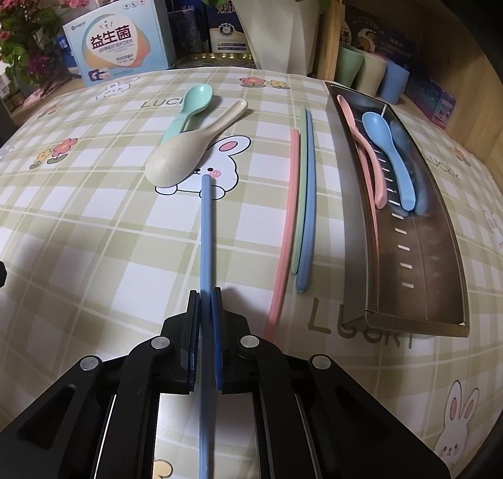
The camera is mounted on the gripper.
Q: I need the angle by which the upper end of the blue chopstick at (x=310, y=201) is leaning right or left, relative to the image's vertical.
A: 2 degrees right
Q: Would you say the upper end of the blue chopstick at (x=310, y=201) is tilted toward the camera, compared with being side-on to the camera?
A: no
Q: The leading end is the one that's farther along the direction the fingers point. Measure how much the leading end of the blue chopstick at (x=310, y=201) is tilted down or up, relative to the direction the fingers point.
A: 47 degrees up
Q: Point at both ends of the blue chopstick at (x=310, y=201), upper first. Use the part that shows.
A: (x=308, y=110) and (x=301, y=292)
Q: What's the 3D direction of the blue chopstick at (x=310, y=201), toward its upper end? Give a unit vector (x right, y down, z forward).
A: [0.21, -0.83, 0.52]
